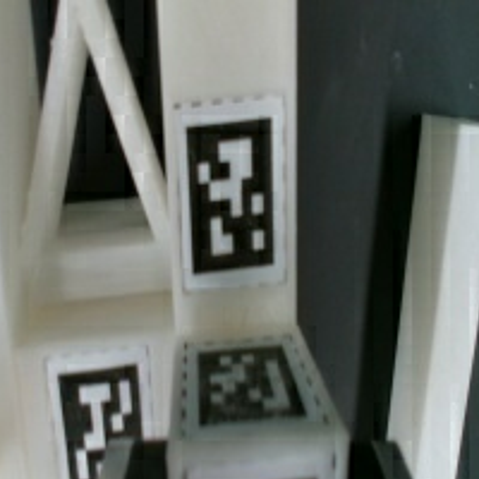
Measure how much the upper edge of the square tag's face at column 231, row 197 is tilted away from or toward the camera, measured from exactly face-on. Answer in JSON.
{"direction": "toward", "degrees": 6}

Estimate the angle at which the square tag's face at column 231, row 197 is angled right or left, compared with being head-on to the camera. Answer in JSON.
{"direction": "right", "degrees": 1}

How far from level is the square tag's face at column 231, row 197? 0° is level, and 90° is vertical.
6°

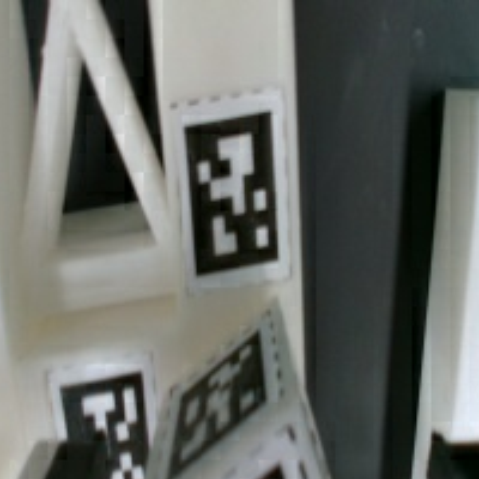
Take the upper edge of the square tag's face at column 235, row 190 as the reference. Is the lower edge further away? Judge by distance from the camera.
yes

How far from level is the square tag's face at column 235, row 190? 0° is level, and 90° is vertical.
1°

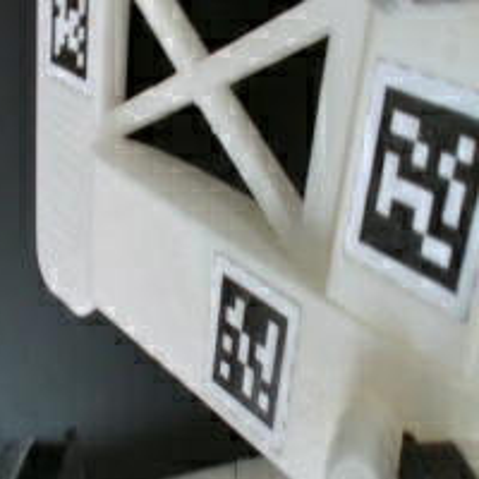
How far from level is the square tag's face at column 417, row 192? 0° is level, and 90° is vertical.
31°

